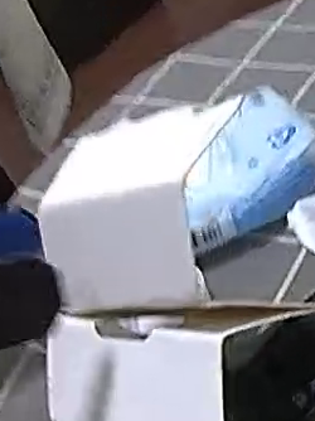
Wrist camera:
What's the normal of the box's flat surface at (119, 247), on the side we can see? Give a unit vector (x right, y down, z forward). (-0.82, 0.18, -0.55)
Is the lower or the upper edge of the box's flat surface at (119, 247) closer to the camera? The upper edge.
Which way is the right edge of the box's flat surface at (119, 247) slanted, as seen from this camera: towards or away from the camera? Towards the camera.
